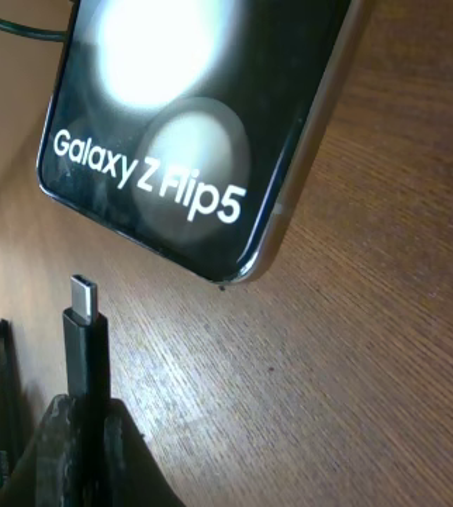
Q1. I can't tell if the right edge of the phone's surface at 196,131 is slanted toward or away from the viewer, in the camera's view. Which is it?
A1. toward

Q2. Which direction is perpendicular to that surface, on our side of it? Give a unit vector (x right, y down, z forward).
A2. x=-0.51, y=-0.03, z=-0.86

